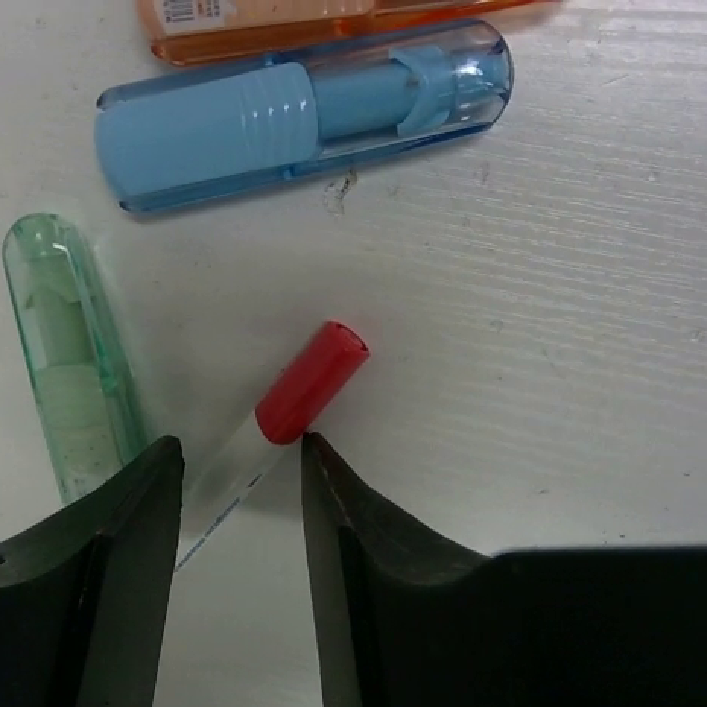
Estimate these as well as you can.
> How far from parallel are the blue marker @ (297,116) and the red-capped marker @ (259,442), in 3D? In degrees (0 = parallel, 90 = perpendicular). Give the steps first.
Ends: left (100,166); right (511,63)
Axis, right to left (right, down, forward): [-0.98, 0.15, 0.08]
Other ends: upper (353,332); lower (162,558)
Other axis, lower to upper: [0.60, -0.70, -0.39]
Result: 43 deg
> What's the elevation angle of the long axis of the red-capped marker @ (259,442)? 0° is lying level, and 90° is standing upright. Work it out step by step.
Ends: upper (353,332); lower (162,558)
Axis, lower to upper (right, down, forward): [0.60, -0.70, -0.39]
Up: [-0.11, 0.27, -0.96]
Result: 7 deg
